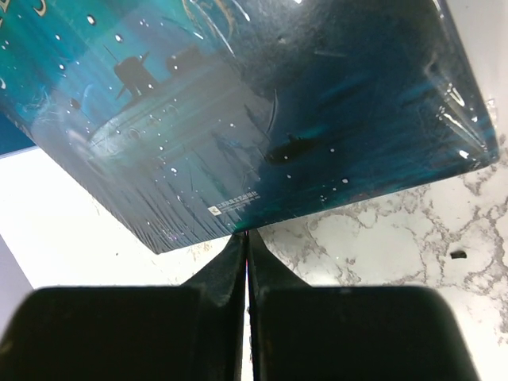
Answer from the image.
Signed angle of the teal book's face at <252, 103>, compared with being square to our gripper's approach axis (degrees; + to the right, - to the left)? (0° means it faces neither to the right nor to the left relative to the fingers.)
-18
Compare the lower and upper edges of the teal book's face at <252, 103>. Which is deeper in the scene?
Lower.
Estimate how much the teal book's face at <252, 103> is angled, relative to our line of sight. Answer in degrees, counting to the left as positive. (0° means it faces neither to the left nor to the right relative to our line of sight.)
19
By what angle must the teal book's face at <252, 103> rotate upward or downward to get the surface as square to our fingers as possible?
Turn it 9 degrees down.
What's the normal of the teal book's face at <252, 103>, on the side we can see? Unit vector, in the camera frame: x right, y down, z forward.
[-0.30, 0.62, -0.73]
